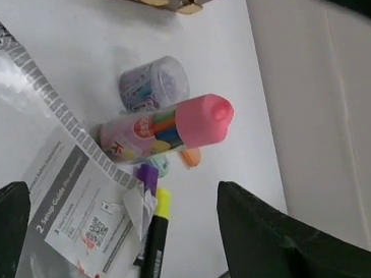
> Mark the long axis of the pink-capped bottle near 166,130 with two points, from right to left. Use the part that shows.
234,114 and 99,146
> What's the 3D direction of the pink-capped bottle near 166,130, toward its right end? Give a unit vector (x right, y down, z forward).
[0.86, -0.19, -0.47]
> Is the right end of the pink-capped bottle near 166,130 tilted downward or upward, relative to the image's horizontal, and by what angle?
13° up
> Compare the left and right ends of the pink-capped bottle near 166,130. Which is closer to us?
Right
